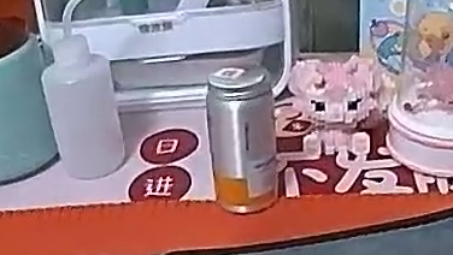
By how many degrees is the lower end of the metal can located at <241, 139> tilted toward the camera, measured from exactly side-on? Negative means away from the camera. -25
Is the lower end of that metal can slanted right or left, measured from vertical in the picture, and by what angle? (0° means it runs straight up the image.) 4 degrees right
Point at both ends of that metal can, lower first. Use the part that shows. <247, 212> and <236, 66>
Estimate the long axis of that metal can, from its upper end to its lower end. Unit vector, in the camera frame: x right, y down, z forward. (0.08, 0.91, 0.40)
